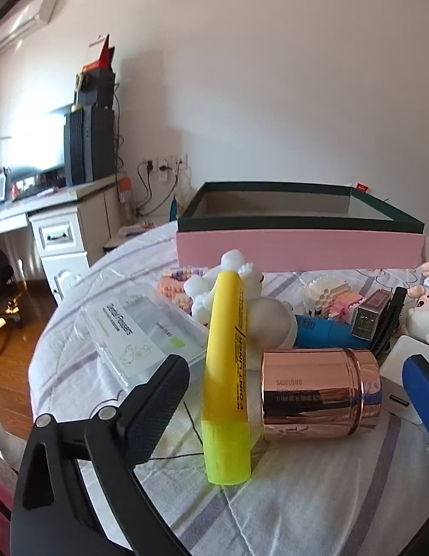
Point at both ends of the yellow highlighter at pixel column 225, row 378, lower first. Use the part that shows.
column 228, row 485 and column 231, row 271
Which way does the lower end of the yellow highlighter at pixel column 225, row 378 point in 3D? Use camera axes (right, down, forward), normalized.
(-0.10, 0.79, -0.61)
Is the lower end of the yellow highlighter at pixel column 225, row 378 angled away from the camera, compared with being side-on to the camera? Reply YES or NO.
NO
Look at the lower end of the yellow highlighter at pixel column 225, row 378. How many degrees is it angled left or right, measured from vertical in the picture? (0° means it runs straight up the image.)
left by 1 degree
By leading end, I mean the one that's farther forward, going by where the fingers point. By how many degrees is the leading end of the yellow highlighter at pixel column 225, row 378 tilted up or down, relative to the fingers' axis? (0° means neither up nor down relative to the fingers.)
up by 37 degrees
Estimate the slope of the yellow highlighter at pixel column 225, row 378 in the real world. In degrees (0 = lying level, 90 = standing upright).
23 degrees
